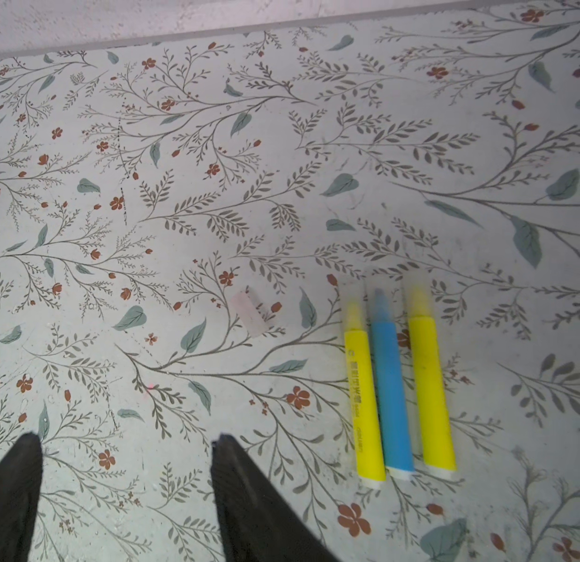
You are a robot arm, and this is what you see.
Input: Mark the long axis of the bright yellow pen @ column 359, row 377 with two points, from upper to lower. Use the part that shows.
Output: column 348, row 282 and column 372, row 488
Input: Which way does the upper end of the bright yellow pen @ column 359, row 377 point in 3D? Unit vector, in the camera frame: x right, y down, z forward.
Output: x=-0.04, y=-0.94, z=0.35
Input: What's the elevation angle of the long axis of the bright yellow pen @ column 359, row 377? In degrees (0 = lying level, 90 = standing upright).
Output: 2 deg
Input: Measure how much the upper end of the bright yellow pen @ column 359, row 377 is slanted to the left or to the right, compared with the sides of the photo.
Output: Left by 7 deg
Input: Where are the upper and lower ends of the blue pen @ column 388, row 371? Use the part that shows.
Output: column 378, row 277 and column 399, row 479
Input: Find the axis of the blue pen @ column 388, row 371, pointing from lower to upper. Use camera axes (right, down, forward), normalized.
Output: x=0.00, y=-0.94, z=0.35
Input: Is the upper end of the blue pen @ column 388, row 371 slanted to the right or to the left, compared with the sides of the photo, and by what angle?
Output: Left by 6 deg
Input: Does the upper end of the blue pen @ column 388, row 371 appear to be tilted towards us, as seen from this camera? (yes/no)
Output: No
